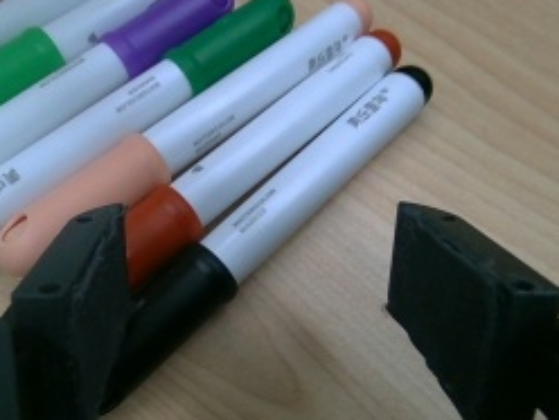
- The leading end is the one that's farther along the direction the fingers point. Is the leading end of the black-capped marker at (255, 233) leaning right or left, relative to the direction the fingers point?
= right
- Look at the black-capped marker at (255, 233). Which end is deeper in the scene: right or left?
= right
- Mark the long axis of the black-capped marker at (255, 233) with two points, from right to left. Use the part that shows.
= (422, 70) and (90, 393)
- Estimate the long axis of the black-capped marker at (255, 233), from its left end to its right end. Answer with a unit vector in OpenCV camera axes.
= x=0.66, y=-0.64, z=0.39
